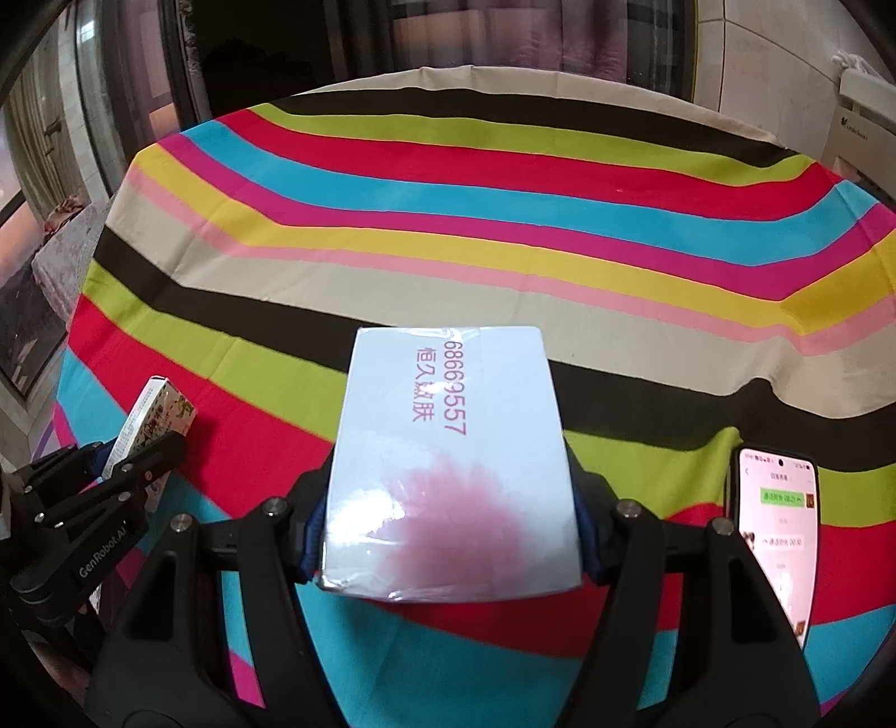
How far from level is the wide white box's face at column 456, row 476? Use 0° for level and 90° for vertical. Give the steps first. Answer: Normal (right, down, forward): x=-0.02, y=-0.59, z=-0.81
Up: x=-0.08, y=-0.64, z=-0.76
Result: 5 deg
